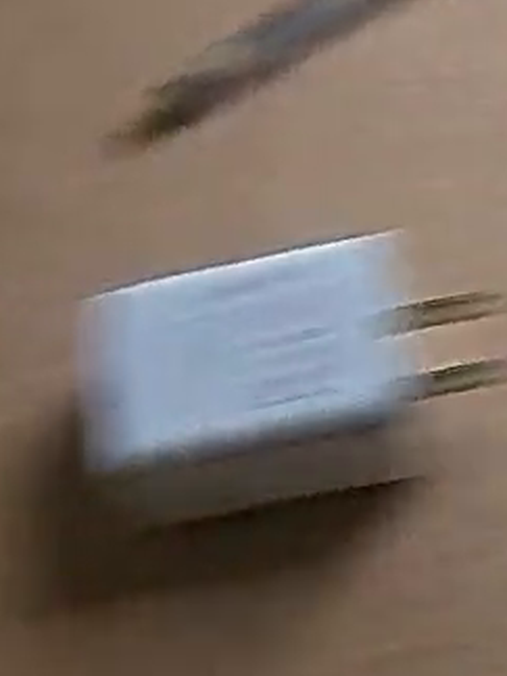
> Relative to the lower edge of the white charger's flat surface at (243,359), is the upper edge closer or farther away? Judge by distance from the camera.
farther away
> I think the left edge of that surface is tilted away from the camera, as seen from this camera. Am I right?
yes
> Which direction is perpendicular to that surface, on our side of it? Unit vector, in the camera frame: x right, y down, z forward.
x=-0.18, y=-0.51, z=-0.84
